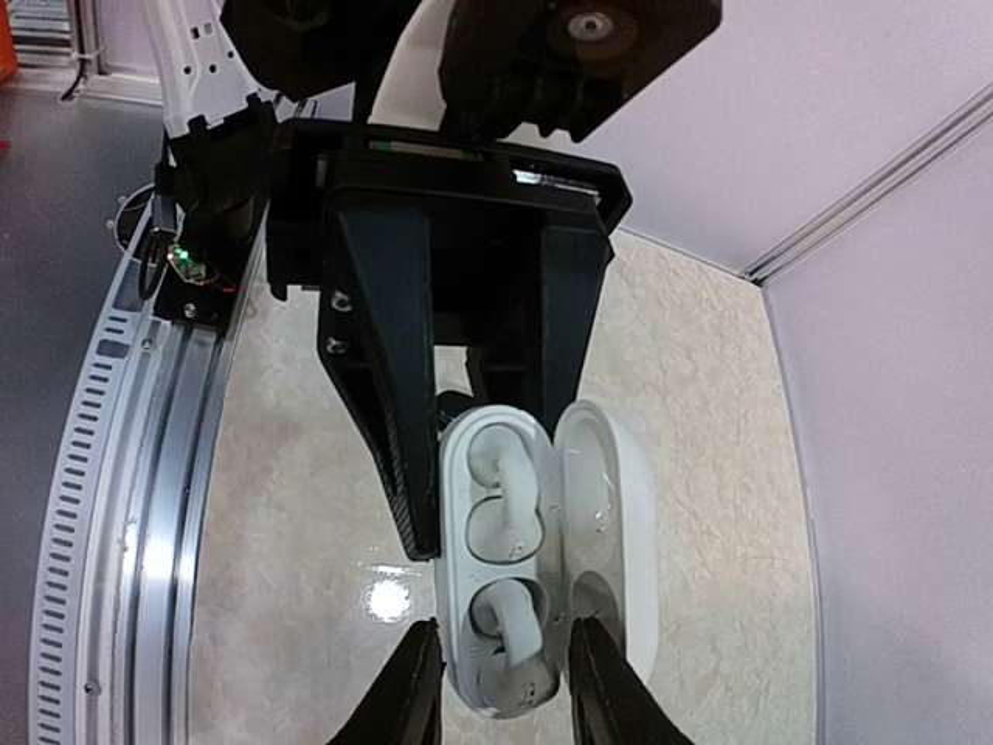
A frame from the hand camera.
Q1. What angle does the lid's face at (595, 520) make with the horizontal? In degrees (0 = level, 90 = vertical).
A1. 87 degrees

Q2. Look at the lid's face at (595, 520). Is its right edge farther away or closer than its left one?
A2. closer

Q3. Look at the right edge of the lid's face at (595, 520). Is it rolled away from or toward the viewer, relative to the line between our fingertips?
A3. toward

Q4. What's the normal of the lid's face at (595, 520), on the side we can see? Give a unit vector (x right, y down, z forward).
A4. (-0.88, -0.09, -0.46)

